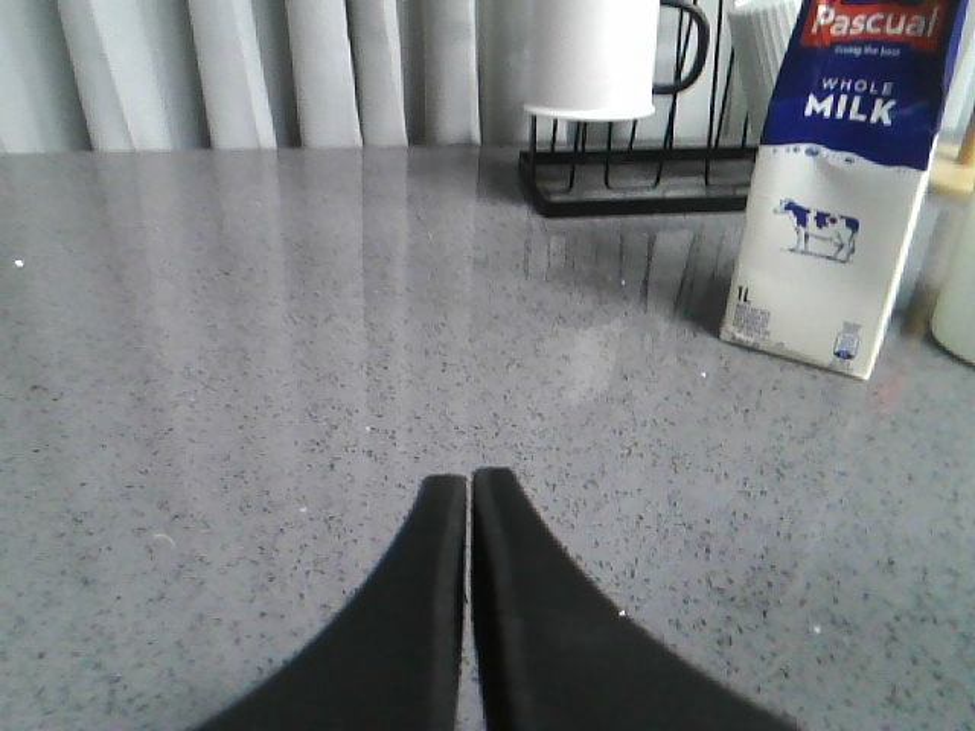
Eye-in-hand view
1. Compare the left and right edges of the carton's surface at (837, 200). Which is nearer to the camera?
Right.
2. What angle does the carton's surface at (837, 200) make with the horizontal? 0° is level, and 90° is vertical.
89°.
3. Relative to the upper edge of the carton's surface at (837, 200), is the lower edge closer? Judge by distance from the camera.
No.
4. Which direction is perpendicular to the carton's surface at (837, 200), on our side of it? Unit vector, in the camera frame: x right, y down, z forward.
(-0.51, 0.44, -0.74)
